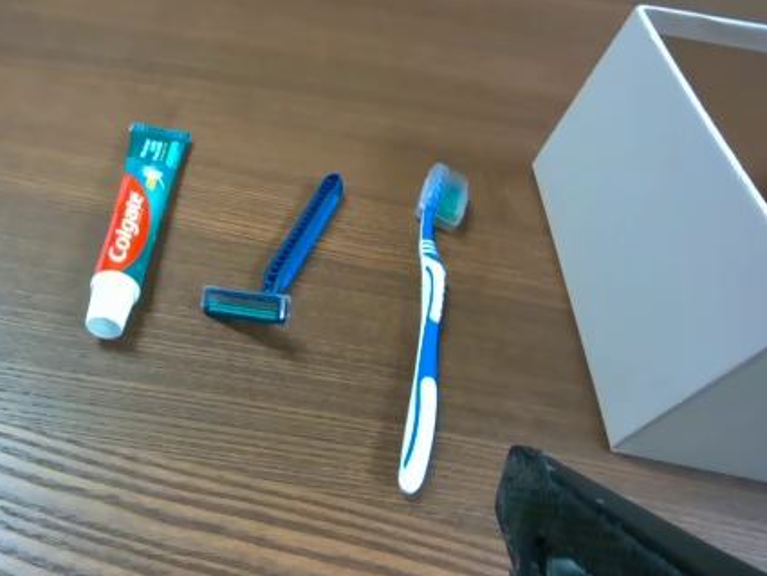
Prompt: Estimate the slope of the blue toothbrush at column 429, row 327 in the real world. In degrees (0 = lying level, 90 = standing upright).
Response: 1°

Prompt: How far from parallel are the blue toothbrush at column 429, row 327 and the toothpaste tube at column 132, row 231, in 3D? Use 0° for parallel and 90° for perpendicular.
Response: 10°

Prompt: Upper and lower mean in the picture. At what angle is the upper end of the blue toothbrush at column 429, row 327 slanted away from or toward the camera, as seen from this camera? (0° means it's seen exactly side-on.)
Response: 42° away from the camera

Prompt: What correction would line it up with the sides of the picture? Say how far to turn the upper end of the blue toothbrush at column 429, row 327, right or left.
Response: turn it 4° left

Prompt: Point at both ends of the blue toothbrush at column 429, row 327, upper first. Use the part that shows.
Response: column 440, row 165 and column 416, row 495

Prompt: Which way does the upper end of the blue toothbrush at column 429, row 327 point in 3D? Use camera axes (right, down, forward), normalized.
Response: (0.11, -0.73, 0.67)

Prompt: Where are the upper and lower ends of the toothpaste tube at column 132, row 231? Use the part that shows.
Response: column 166, row 125 and column 99, row 337

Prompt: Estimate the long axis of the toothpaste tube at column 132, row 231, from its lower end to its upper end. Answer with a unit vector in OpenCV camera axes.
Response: (-0.06, -0.75, 0.65)

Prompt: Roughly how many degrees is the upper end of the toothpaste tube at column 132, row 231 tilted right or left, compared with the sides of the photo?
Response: 18° right

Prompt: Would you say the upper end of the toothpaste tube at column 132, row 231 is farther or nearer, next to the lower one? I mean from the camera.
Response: farther

